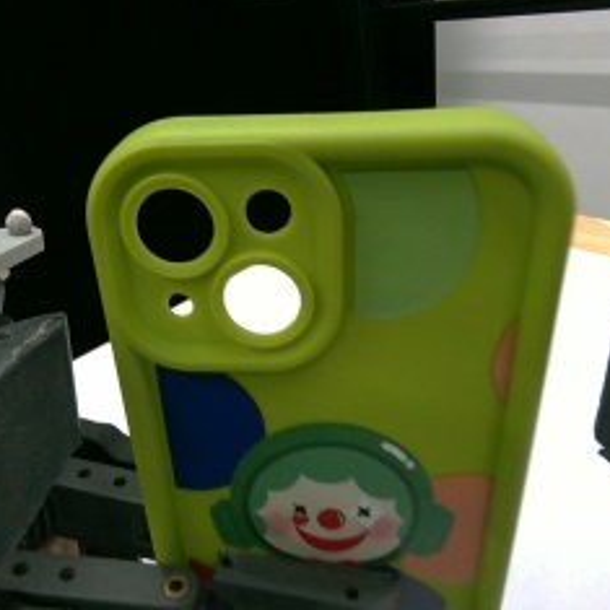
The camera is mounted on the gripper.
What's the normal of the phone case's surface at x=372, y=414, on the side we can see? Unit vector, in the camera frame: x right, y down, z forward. (-0.09, 0.43, -0.90)
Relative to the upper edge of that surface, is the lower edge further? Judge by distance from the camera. yes
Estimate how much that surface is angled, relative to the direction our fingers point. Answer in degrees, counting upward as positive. -8
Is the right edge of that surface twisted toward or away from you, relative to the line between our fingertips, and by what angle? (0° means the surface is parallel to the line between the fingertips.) 7 degrees toward
